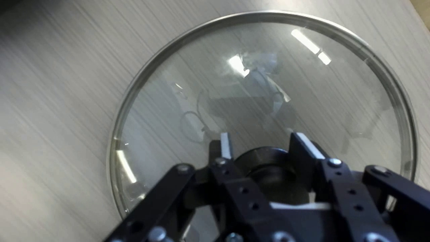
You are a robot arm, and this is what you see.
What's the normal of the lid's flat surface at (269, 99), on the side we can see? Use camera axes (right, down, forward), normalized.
(-0.02, 0.20, -0.98)
